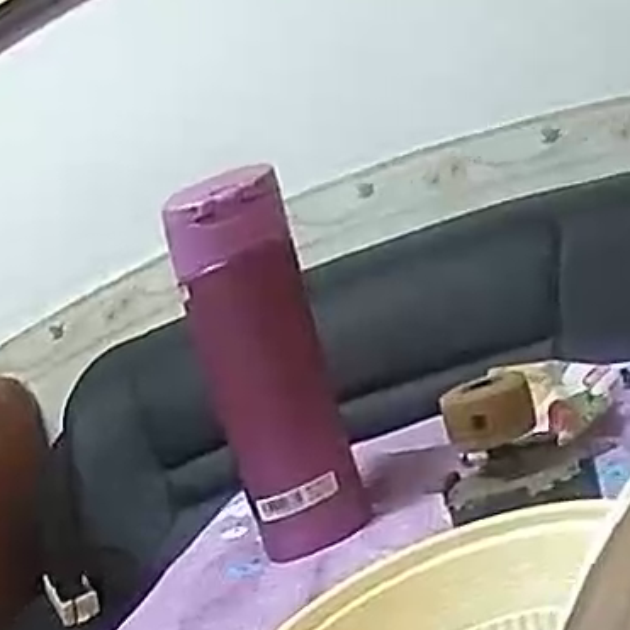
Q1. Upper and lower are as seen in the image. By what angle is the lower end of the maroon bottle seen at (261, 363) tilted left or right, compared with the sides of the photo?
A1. Right by 17°

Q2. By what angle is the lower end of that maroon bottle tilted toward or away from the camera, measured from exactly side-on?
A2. Away by 5°

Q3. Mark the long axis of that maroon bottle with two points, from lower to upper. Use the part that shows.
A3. (324, 547) and (209, 178)

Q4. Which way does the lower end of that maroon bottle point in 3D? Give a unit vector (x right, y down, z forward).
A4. x=0.32, y=0.94, z=0.06

